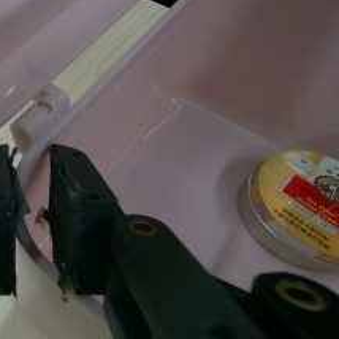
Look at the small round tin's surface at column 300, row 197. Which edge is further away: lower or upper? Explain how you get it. Normal (right, down, forward): x=0.33, y=-0.51, z=-0.80
Result: The upper edge.
